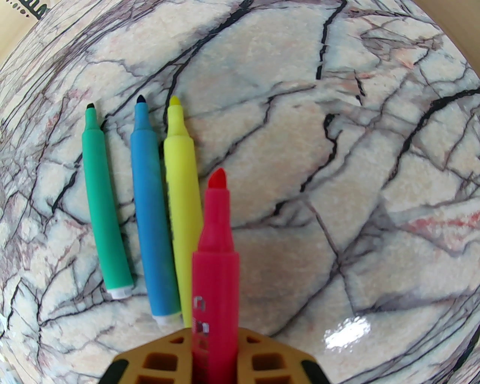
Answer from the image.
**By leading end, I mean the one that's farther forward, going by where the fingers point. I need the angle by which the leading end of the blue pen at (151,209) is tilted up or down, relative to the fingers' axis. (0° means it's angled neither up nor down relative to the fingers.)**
up by 51°

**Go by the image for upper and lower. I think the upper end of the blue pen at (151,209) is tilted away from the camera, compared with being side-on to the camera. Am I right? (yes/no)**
yes

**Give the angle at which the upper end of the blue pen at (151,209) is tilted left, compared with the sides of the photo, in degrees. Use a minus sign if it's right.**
7

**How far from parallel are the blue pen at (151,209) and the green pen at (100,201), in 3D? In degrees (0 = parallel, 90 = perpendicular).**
6°

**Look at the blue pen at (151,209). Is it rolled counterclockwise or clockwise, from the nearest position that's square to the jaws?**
counterclockwise

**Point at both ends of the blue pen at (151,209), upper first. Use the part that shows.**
(143,95) and (169,322)

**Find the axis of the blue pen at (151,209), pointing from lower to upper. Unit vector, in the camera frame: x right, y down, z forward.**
x=-0.18, y=-0.97, z=0.19

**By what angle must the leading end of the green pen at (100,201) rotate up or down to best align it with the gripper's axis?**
turn it down by 51°

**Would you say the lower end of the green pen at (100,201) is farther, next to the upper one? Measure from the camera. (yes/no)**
no

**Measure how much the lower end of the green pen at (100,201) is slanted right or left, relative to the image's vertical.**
right by 9°

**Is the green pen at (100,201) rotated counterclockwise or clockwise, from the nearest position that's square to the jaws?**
counterclockwise

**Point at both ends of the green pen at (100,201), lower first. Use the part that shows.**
(122,298) and (92,103)

